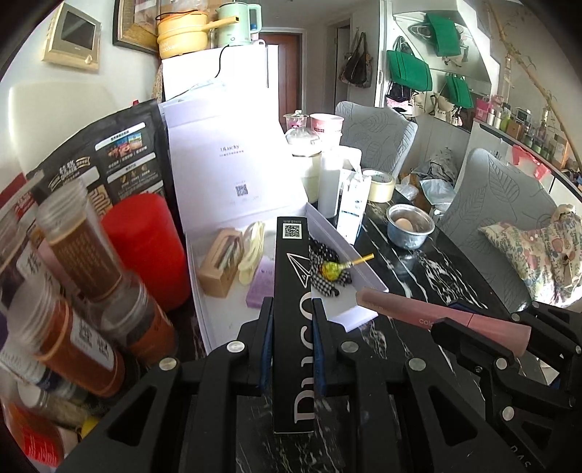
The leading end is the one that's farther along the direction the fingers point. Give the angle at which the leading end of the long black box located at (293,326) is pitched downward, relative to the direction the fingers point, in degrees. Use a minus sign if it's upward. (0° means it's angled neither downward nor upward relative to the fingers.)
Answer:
-43
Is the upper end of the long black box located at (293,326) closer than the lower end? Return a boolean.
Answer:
false
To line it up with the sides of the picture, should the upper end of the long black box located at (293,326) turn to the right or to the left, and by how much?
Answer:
turn it 1° to the left
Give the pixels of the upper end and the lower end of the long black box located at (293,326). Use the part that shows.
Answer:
(293,217) and (291,433)
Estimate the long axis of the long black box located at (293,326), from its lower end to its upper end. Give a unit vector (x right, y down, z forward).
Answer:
[0.01, -0.83, 0.56]
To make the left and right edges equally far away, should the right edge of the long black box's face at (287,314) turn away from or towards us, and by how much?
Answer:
turn it 4° towards us
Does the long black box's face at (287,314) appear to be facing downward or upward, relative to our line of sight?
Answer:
upward
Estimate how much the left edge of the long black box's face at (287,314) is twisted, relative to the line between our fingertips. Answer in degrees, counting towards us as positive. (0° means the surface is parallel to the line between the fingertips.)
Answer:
4
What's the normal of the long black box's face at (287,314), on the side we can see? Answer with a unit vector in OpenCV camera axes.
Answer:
[0.08, -0.56, -0.82]
